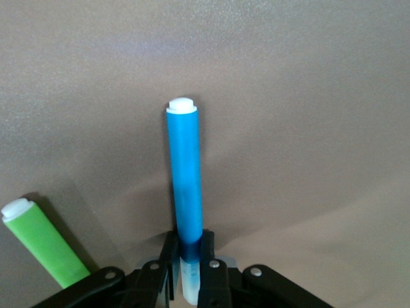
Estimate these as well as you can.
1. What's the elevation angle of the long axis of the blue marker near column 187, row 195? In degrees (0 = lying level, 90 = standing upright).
3°
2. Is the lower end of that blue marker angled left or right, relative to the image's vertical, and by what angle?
3° right
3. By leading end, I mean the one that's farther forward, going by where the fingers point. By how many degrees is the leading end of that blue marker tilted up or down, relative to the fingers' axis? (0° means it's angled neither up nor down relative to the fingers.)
74° down
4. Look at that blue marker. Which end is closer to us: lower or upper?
upper
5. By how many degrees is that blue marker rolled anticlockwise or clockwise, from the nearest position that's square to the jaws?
0°
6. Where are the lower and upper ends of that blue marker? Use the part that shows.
column 192, row 305 and column 182, row 97
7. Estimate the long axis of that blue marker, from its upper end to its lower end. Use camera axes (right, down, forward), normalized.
(0.01, 0.92, 0.38)
